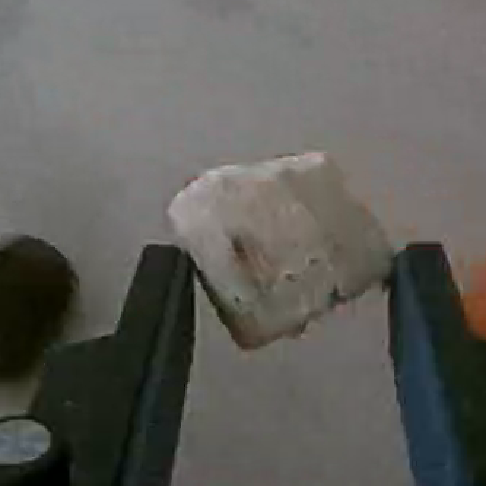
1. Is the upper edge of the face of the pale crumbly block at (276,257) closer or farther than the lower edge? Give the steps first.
Normal (right, down, forward): [0.19, -0.27, -0.94]
Result: farther
